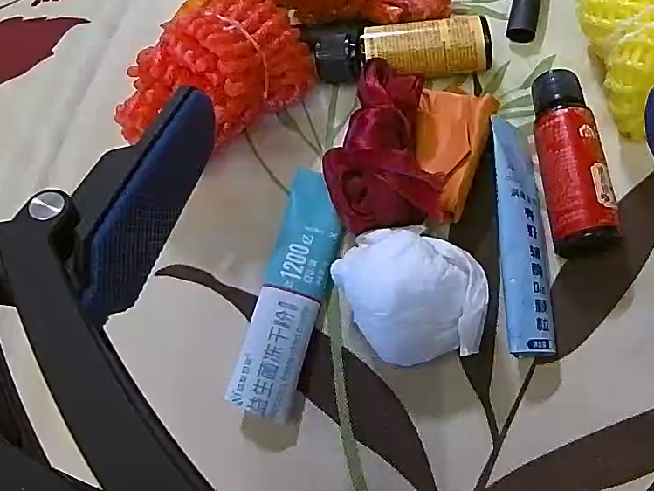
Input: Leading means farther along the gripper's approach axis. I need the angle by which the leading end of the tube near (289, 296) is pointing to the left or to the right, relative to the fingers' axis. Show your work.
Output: Ends: upper (326, 175); lower (254, 415)
Axis, lower to upper (right, down, forward): [0.25, -0.90, 0.36]
Fingers: [0.15, -0.74, 0.66]
Result: Right by 9 degrees
